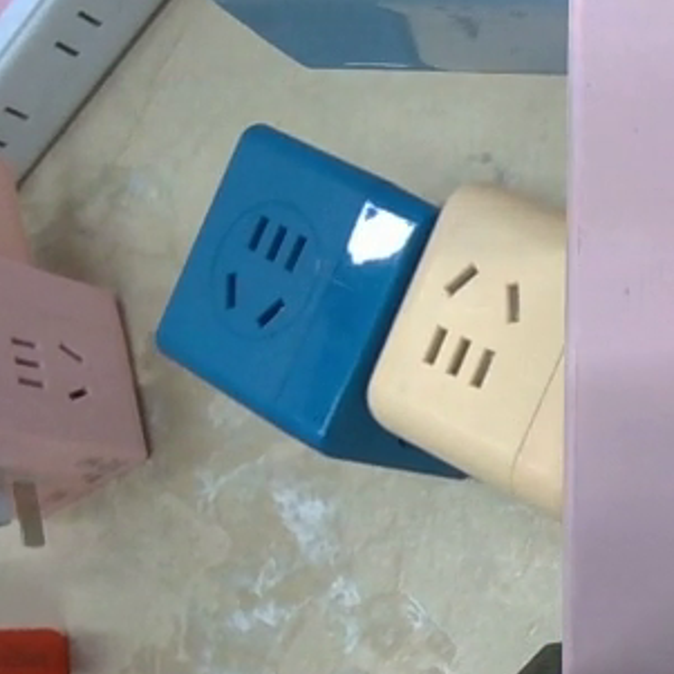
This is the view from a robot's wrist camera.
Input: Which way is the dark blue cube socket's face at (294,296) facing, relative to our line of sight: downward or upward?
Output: Upward.
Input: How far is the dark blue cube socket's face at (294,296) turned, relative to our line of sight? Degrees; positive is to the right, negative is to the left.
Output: -43
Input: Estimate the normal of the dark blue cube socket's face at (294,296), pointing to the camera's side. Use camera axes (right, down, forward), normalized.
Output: x=-0.64, y=-0.21, z=-0.74
